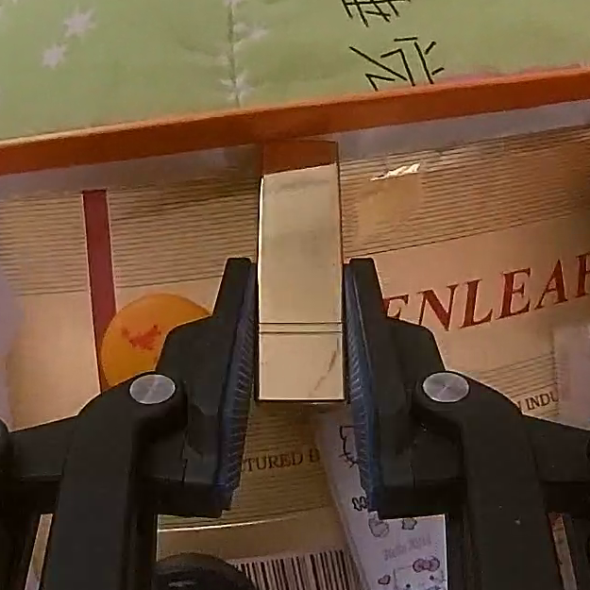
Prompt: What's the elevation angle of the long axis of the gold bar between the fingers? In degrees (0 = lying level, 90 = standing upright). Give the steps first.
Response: Ends: lower (301, 402); upper (303, 142)
Axis, upper to lower (right, down, forward): x=-0.01, y=0.98, z=-0.21
Up: x=0.01, y=-0.17, z=-0.99
Result: 2 degrees

